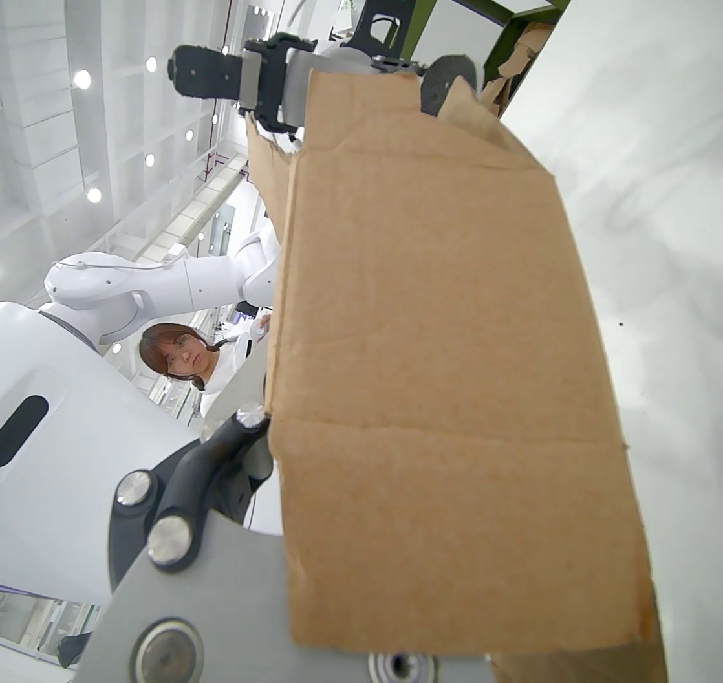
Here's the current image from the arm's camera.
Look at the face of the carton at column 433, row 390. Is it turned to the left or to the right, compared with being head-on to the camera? right
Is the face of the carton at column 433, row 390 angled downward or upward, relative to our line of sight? up
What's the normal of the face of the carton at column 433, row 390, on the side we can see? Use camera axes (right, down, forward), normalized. [0.16, -0.34, -0.93]
